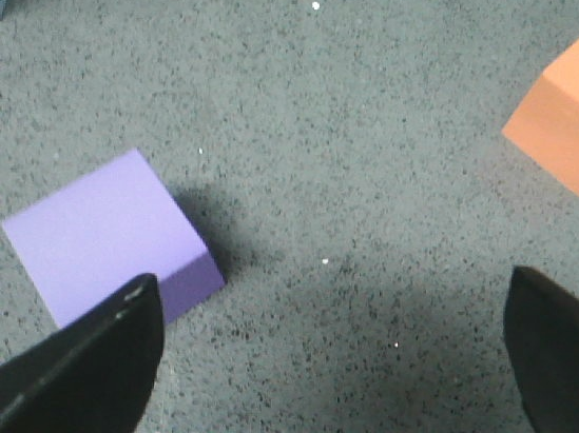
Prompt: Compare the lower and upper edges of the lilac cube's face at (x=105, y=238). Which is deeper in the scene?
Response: upper

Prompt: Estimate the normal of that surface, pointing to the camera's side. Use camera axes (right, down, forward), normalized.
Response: [0.00, -0.35, -0.94]

